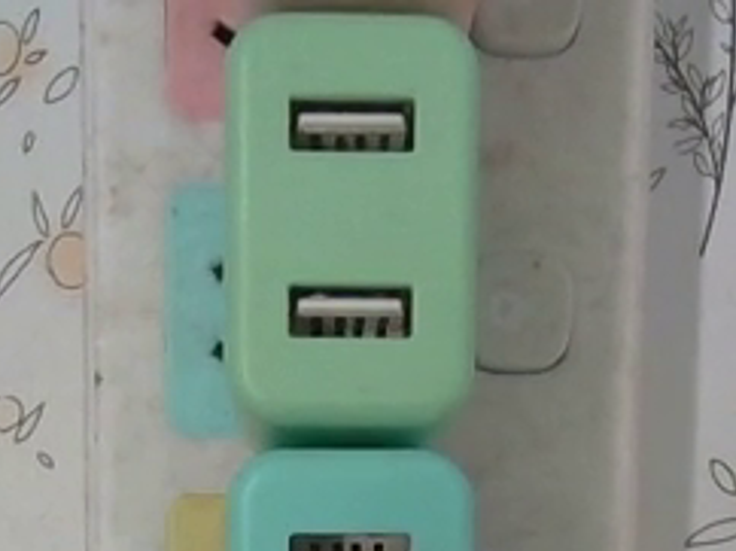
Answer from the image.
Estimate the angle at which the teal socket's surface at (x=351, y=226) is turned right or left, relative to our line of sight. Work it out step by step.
Normal (right, down, forward): (0.03, -0.23, -0.97)
Result: 1 degree right

